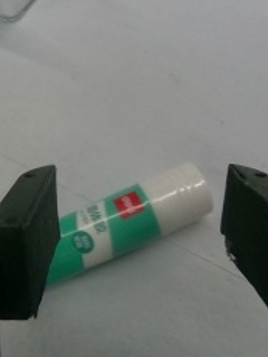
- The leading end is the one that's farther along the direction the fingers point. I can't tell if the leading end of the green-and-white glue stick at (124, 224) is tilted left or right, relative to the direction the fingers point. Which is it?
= Right.
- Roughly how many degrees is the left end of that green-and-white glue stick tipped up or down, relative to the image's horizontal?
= 26 deg down.
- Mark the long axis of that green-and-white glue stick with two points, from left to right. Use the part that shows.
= (39, 265) and (206, 184)
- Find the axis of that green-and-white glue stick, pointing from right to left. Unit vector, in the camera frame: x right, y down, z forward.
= [-0.89, 0.42, -0.19]
